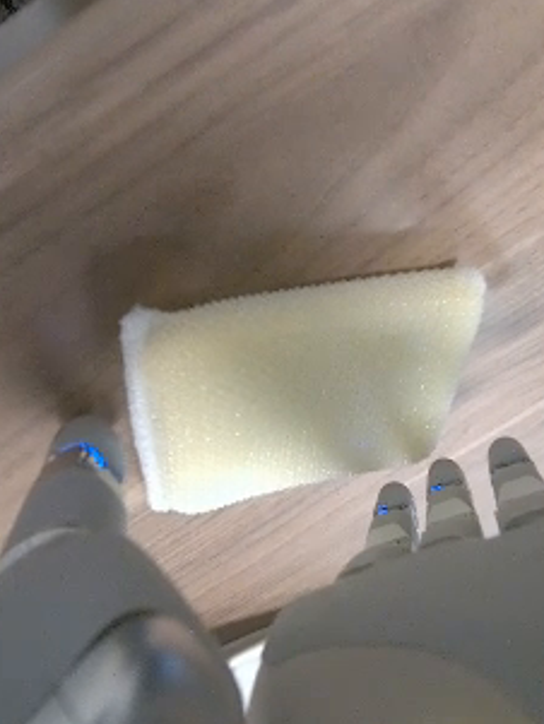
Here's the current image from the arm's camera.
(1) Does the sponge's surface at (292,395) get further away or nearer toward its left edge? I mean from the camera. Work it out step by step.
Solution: Normal (right, down, forward): x=0.30, y=0.59, z=-0.75
Result: Nearer.
